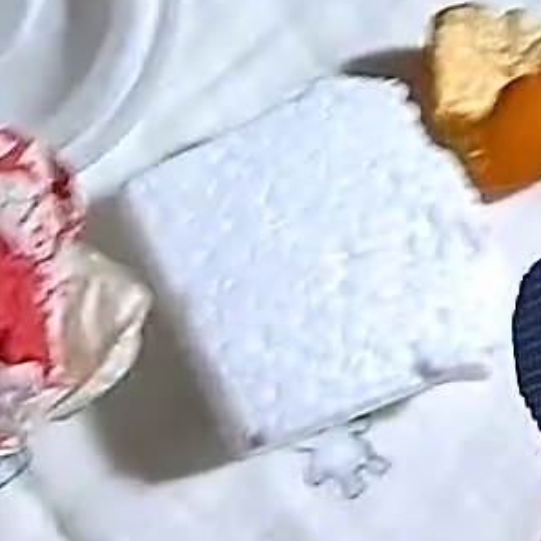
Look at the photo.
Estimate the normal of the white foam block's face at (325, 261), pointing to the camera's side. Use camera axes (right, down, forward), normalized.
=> [0.20, -0.31, -0.93]
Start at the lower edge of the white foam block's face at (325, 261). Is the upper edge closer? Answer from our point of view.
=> No.
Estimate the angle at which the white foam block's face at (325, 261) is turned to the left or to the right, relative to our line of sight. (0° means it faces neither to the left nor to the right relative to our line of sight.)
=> 15° right.
